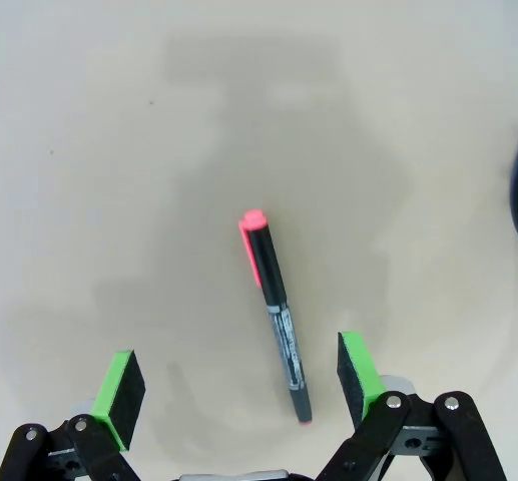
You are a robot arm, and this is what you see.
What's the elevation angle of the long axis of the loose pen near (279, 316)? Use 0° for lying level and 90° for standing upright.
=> 0 degrees
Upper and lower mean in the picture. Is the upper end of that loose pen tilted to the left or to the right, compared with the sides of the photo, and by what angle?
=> 15 degrees left
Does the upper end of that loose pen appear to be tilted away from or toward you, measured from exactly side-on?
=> Toward
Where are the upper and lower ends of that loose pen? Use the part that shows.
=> (249, 210) and (307, 421)
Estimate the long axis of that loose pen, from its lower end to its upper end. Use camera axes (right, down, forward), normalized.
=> (-0.26, -0.92, -0.30)
